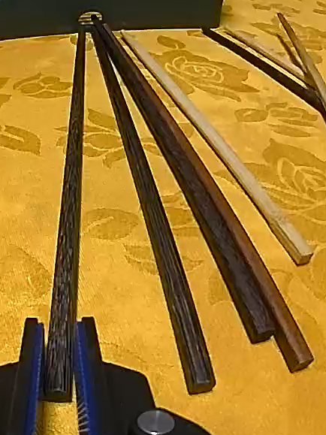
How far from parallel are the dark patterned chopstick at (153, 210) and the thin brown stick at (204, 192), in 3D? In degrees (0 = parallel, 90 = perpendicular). 7°
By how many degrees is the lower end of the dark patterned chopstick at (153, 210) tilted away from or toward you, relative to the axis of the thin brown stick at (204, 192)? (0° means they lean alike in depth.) 3° toward me
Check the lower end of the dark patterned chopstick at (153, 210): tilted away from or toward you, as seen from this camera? Toward me
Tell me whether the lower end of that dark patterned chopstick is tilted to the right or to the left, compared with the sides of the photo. To the right
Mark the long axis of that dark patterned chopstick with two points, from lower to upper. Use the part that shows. (202, 392) and (92, 32)
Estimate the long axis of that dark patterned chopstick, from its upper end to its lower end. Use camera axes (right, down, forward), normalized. [0.22, 0.69, -0.69]
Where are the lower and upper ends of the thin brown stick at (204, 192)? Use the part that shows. (299, 370) and (92, 23)
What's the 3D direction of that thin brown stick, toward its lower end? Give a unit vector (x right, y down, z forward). [0.33, 0.69, -0.65]
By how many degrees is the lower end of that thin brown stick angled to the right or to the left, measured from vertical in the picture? 31° to the right
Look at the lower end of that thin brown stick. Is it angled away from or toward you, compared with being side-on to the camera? Toward me
